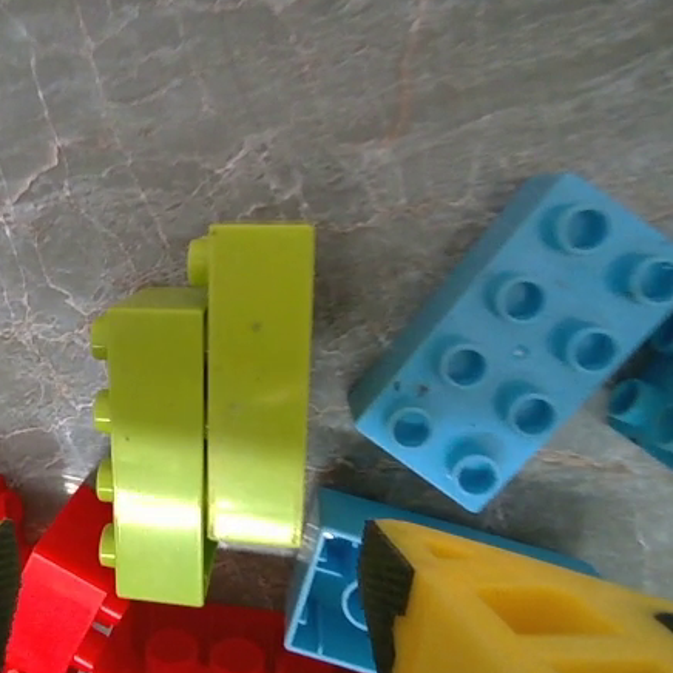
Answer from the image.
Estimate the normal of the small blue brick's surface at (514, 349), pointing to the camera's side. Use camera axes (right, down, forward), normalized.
[0.06, 0.23, -0.97]

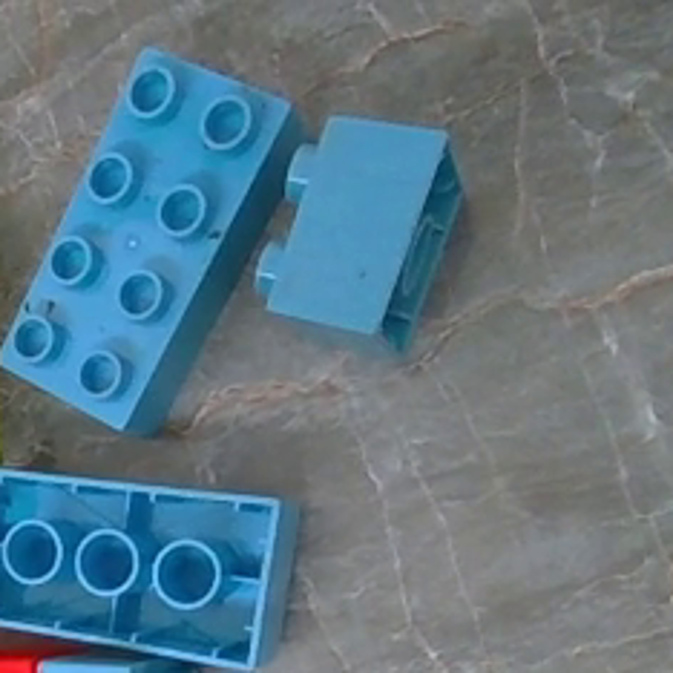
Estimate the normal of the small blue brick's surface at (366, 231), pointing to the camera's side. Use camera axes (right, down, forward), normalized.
[-0.15, -0.15, -0.98]

